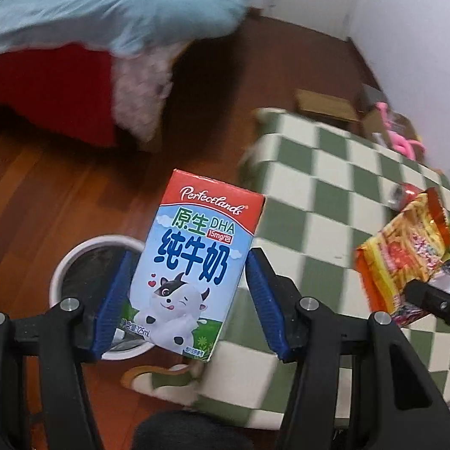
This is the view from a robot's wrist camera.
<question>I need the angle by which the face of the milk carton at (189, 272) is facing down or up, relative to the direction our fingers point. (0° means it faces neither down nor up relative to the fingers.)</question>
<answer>up by 33°</answer>
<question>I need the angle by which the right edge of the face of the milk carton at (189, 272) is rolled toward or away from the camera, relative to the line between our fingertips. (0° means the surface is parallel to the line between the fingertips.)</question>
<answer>toward the camera by 2°</answer>
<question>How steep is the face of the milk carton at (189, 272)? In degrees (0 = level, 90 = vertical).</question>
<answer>18°</answer>
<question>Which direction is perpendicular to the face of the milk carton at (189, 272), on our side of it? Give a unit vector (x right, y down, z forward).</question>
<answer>[0.11, -0.15, -0.98]</answer>
